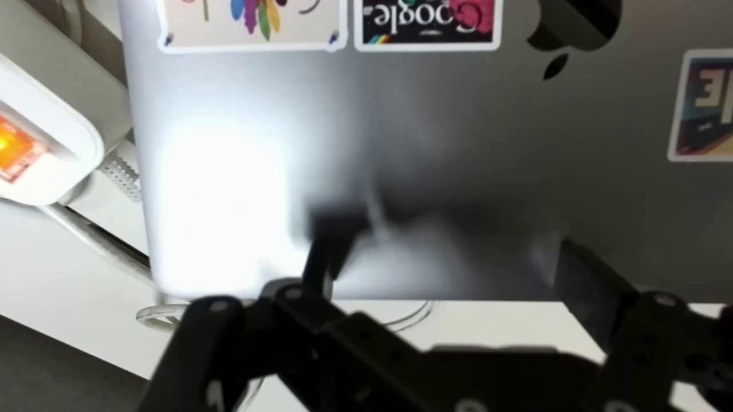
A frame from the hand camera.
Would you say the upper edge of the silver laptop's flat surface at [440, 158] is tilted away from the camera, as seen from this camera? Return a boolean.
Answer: False
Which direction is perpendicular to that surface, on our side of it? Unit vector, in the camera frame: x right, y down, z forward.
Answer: x=-0.02, y=0.31, z=-0.95
